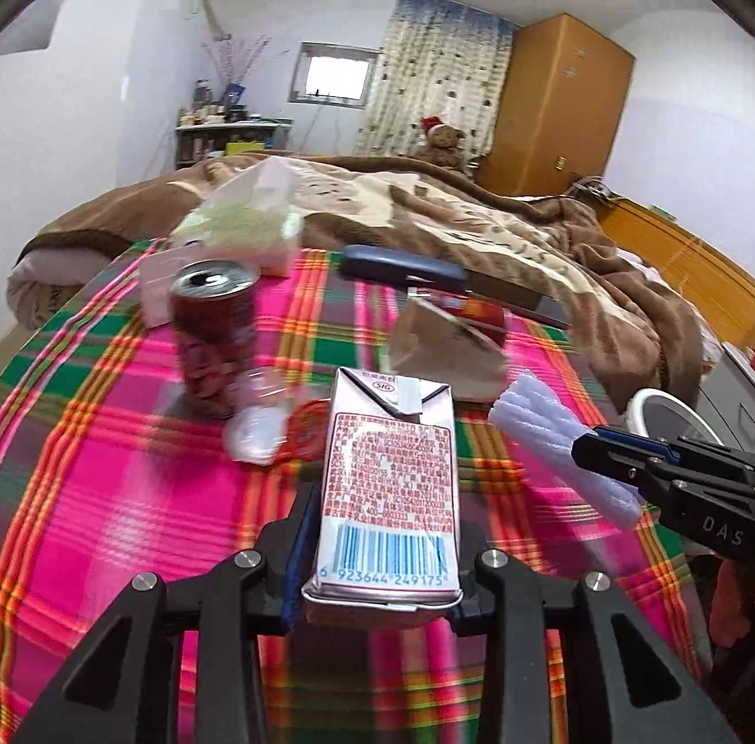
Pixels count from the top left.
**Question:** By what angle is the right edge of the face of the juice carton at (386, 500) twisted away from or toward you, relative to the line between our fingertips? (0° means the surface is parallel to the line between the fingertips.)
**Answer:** 6° away

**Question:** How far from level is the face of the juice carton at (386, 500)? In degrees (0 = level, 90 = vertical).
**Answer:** 12°

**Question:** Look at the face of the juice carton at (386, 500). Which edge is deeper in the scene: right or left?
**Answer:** Right

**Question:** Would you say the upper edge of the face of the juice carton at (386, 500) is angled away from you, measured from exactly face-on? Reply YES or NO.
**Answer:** YES

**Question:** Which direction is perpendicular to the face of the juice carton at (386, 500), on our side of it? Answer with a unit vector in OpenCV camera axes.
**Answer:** (0.12, -0.64, -0.76)

